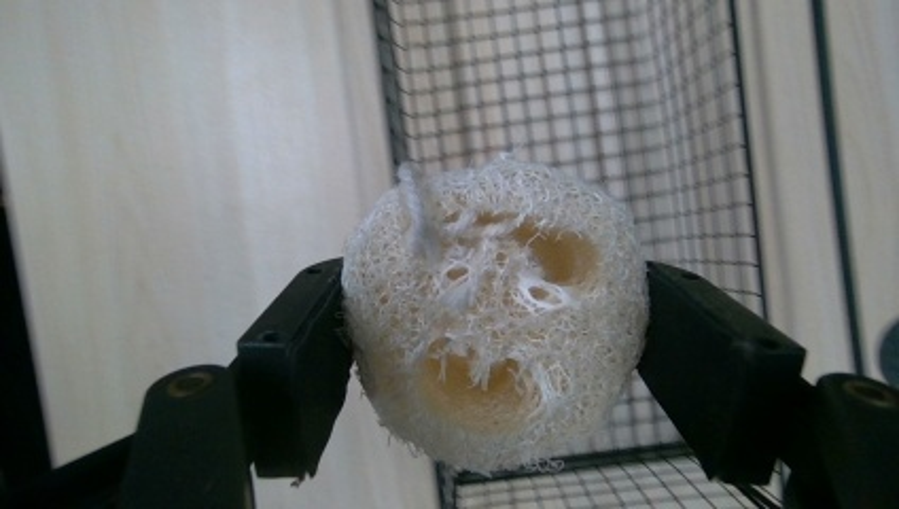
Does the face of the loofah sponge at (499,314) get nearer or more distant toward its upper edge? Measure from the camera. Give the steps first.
Normal (right, down, forward): [0.04, 0.14, -0.99]
Result: nearer
